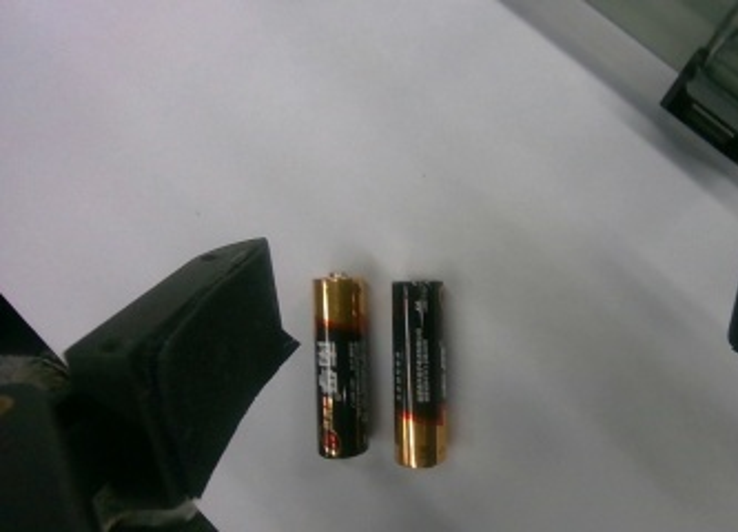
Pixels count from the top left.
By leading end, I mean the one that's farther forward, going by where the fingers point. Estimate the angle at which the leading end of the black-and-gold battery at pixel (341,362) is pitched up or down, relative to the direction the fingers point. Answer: up by 71°
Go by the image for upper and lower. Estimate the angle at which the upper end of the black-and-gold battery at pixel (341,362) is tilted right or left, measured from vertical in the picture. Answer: right by 1°
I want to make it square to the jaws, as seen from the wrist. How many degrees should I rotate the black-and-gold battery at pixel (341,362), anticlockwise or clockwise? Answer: 0°
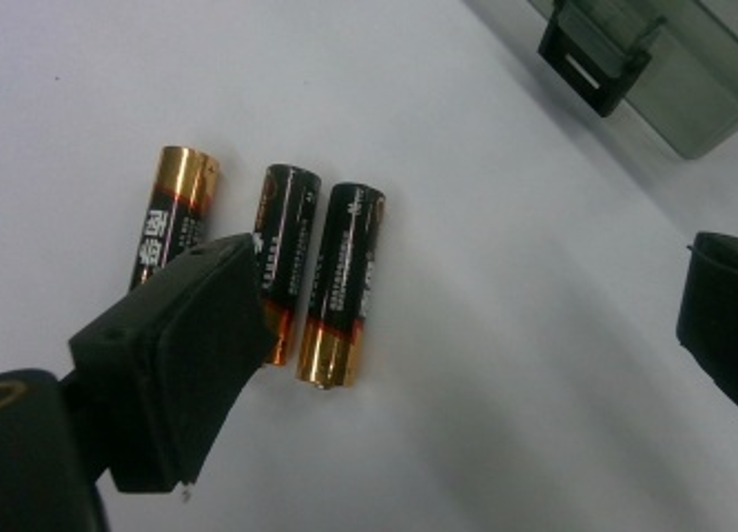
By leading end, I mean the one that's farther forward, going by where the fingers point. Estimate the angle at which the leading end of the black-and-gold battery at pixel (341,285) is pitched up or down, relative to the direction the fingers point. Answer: up by 64°
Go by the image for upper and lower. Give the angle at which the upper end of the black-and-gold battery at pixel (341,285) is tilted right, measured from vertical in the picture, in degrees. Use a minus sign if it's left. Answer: 10
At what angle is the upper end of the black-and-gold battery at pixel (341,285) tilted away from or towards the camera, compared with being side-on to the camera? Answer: away from the camera by 5°
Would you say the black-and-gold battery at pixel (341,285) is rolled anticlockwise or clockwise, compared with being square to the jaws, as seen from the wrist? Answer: clockwise
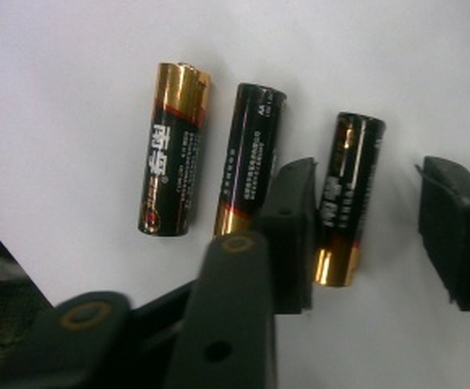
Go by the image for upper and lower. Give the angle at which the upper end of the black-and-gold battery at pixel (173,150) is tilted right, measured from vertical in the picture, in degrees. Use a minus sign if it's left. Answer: 10
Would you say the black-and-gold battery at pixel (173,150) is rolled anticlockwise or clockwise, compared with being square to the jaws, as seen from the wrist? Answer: clockwise
